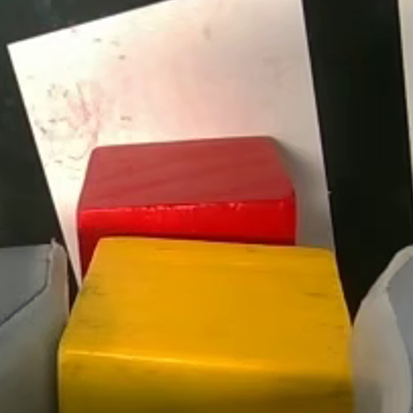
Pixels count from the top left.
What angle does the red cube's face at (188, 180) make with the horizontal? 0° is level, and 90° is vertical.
89°
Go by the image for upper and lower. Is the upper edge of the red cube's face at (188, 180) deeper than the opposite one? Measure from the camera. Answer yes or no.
yes
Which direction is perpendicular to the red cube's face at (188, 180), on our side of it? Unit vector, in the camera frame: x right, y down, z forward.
x=-0.03, y=-0.93, z=-0.36
